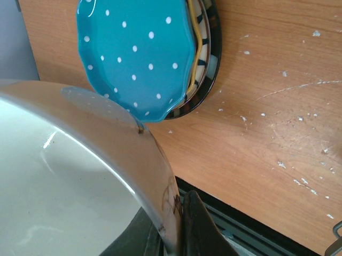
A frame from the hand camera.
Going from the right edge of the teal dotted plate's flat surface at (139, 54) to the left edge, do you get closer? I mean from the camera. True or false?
false
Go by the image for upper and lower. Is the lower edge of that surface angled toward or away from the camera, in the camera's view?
away
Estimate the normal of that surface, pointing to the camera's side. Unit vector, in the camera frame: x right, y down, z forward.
x=-0.58, y=0.36, z=-0.73
